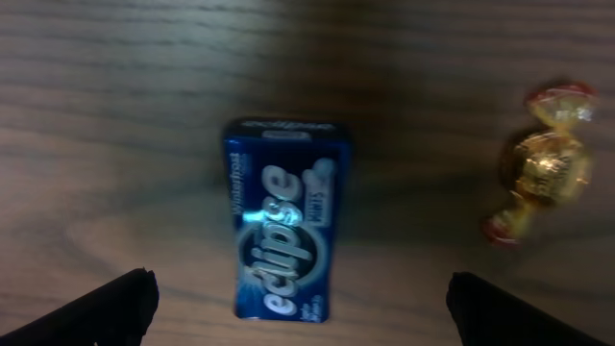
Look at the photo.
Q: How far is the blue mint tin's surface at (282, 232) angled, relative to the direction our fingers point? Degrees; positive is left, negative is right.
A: 0
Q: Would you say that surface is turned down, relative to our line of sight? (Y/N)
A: Y
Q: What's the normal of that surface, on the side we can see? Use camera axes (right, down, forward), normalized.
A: [-0.02, 0.41, -0.91]
